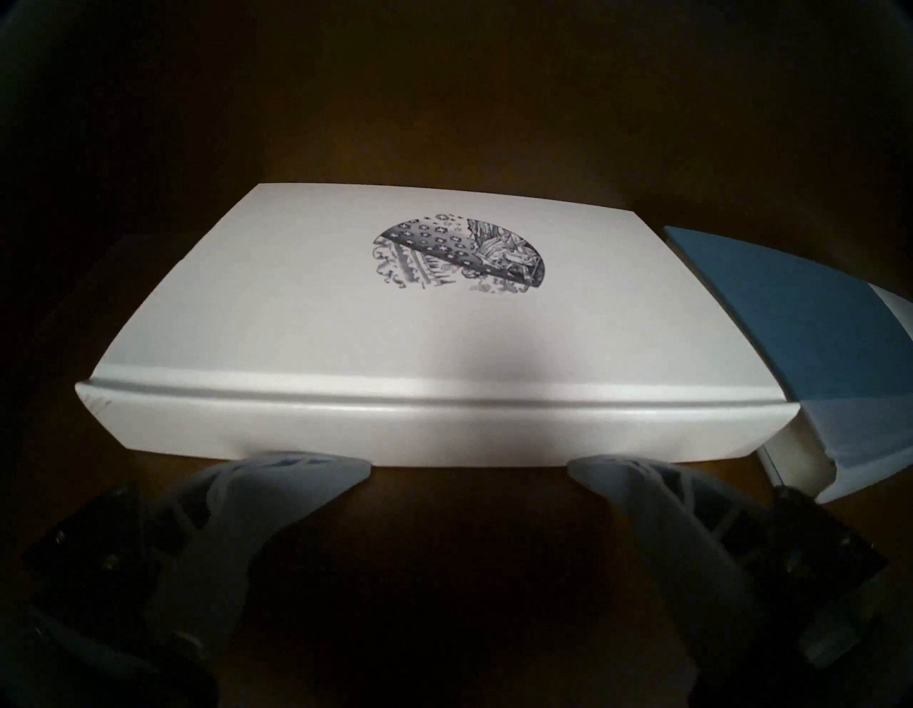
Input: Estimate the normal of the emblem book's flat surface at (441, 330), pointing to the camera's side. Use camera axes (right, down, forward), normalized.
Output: (0.10, -0.69, -0.71)
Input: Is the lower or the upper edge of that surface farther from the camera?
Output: upper
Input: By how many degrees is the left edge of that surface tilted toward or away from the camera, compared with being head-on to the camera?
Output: 6° toward
